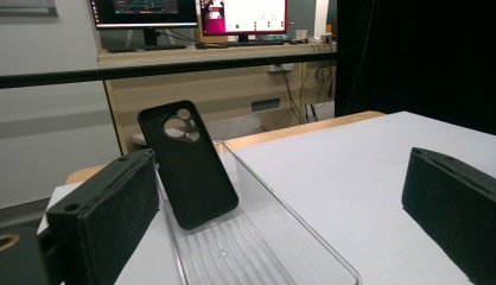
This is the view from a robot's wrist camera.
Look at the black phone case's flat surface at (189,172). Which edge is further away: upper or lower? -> The upper edge
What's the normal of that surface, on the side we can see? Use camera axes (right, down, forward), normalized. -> x=0.30, y=-0.41, z=-0.86
